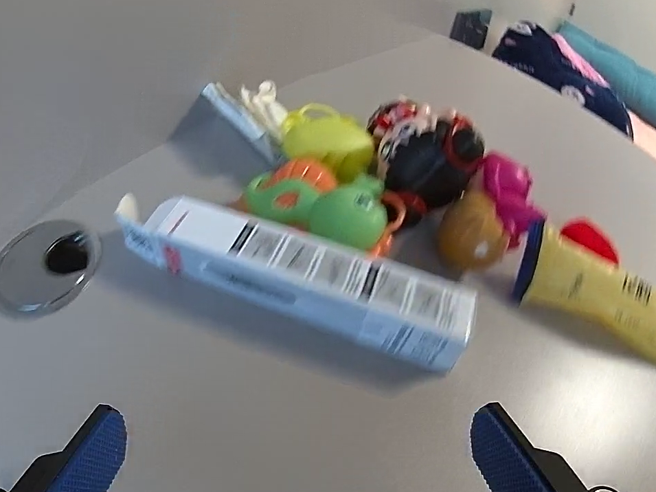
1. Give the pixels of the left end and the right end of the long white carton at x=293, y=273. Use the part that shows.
x=117, y=209 and x=469, y=339
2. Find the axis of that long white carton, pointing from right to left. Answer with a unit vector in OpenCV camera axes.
(-0.94, -0.33, 0.12)
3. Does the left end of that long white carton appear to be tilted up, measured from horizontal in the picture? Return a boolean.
True
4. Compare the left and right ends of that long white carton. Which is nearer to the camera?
The right end
